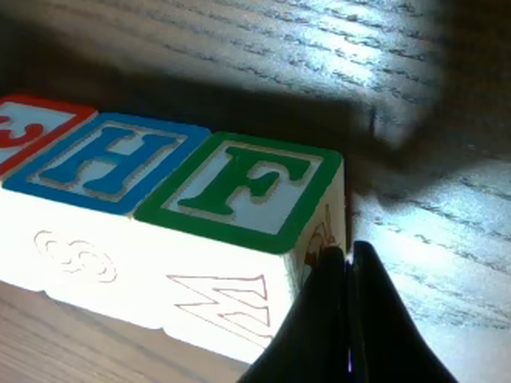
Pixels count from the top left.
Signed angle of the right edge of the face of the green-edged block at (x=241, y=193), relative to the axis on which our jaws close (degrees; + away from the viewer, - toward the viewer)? -3
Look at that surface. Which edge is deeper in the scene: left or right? left
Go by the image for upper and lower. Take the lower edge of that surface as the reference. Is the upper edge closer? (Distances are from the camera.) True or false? false
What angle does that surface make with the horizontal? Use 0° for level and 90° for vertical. 82 deg
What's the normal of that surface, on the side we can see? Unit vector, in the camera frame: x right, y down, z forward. x=-0.15, y=-0.68, z=-0.71
